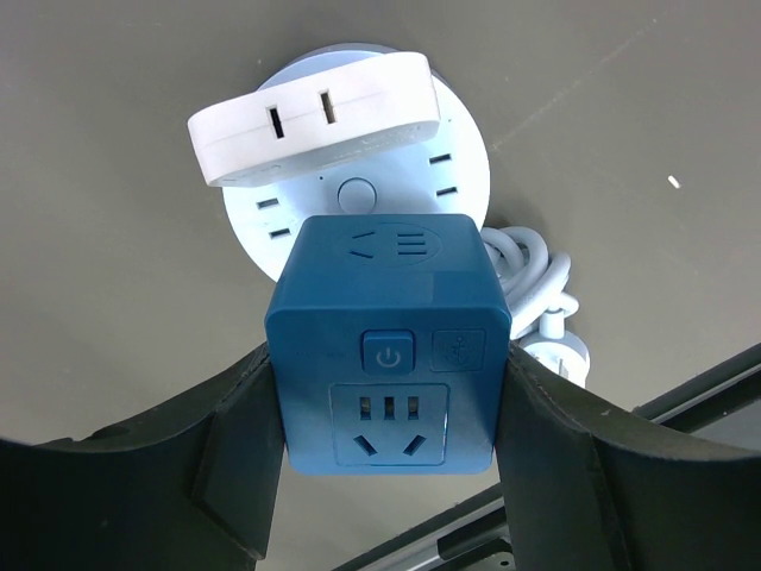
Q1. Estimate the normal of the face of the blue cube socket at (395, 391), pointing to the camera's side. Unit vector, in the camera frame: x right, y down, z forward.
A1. [-0.02, 0.43, -0.90]

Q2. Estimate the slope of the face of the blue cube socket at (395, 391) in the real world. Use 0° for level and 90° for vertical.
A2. 5°

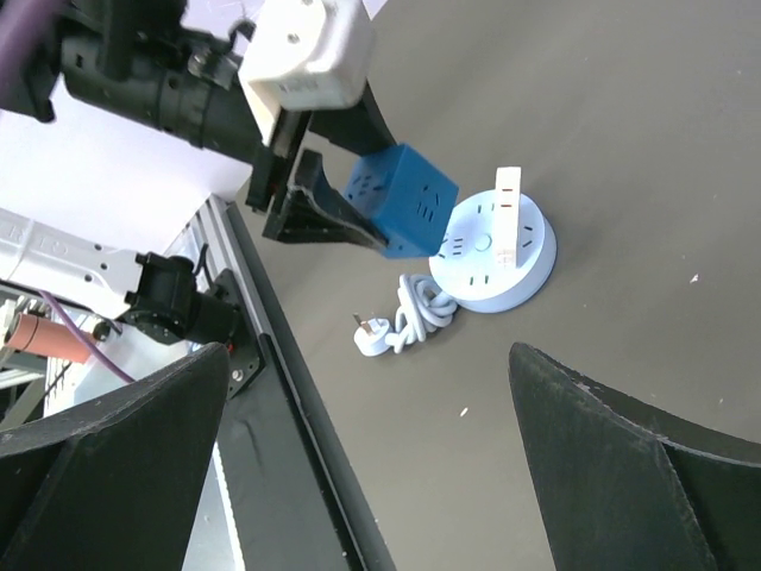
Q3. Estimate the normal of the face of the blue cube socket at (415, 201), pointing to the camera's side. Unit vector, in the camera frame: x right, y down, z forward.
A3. [0.60, 0.00, -0.80]

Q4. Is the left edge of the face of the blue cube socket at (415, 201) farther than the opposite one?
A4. No

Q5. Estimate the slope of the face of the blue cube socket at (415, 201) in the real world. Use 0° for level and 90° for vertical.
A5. 79°

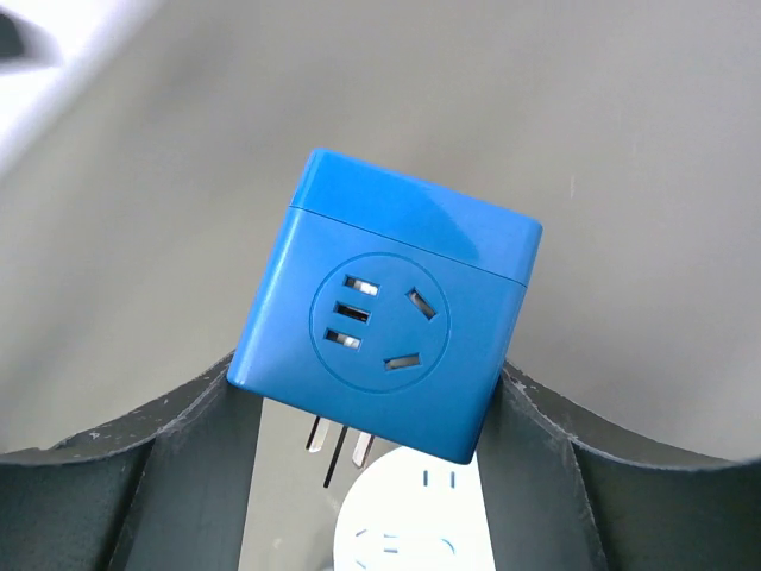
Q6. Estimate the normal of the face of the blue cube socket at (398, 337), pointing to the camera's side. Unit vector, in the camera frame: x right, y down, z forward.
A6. [0.03, -0.11, -0.99]

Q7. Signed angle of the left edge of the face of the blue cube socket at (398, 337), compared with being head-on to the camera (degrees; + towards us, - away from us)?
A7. 4

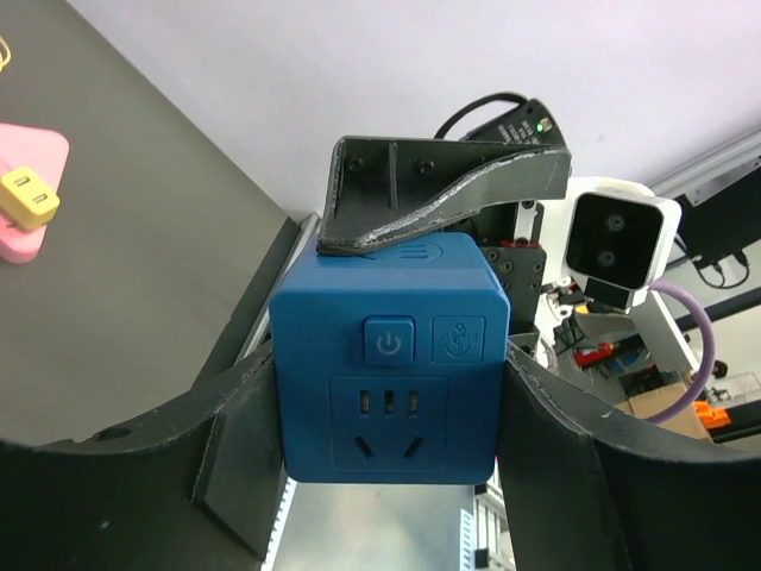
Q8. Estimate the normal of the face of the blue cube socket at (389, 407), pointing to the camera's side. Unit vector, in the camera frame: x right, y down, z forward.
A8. [-0.02, 0.28, -0.96]

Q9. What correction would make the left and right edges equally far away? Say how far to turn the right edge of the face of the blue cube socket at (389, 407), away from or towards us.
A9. 0°

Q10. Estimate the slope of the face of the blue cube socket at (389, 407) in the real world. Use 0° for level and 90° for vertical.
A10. 70°

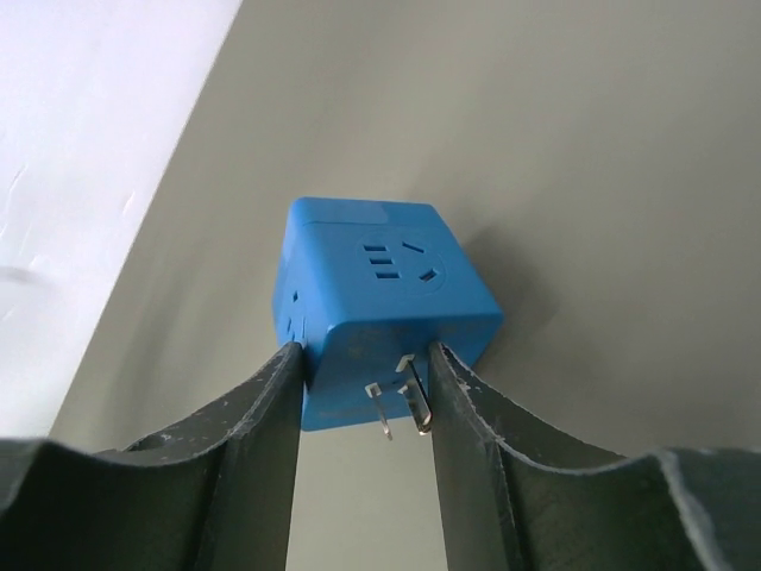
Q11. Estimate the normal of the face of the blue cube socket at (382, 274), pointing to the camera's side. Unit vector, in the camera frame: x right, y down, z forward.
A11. [0.24, -0.72, -0.65]

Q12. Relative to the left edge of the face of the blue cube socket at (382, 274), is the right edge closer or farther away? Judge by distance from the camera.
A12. Farther away

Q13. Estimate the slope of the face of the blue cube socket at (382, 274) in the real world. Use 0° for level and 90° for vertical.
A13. 64°

